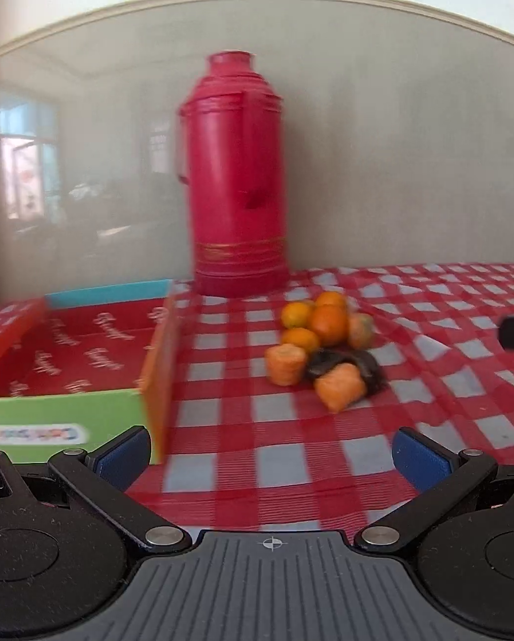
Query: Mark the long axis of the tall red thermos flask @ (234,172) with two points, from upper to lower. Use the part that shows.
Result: (228,51) and (242,296)
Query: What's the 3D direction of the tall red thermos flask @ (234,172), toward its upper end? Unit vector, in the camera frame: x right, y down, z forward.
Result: [-0.06, -0.91, -0.41]
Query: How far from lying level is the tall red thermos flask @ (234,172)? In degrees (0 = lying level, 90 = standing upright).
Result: 88 deg
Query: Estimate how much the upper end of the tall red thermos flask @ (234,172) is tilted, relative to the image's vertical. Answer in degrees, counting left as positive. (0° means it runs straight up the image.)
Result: 3
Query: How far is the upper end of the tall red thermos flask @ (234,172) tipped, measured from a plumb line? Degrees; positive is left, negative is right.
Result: 0
